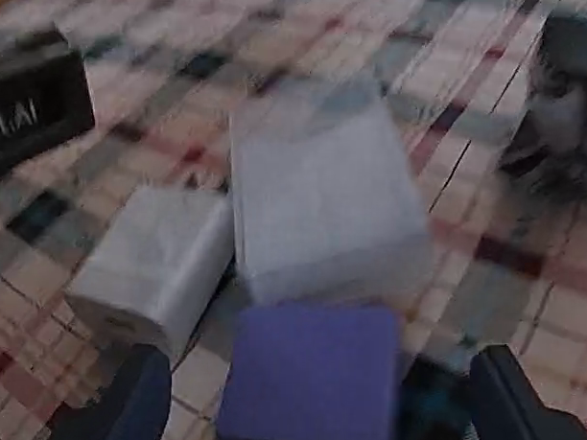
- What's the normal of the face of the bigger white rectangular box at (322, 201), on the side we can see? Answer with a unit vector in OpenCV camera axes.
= (-0.29, -0.65, -0.71)
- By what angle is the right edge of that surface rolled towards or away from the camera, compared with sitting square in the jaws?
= Towards by 15 degrees.
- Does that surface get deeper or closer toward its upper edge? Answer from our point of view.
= Deeper.
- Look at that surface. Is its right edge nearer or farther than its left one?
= Nearer.
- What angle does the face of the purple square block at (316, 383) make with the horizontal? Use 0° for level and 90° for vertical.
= 0 degrees.
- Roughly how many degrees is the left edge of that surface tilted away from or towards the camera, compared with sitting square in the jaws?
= Away by 9 degrees.
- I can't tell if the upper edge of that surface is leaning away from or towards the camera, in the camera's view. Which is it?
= Away.
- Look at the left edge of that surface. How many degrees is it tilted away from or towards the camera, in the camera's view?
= Away by 10 degrees.
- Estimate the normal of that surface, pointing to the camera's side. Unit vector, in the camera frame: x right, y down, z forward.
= (-0.19, -0.68, -0.71)
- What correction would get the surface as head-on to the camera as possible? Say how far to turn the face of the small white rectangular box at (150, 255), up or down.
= Turn it down by 44 degrees.
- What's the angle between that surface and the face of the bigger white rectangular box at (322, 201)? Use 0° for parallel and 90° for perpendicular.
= 7 degrees.
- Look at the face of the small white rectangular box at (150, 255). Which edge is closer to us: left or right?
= Right.
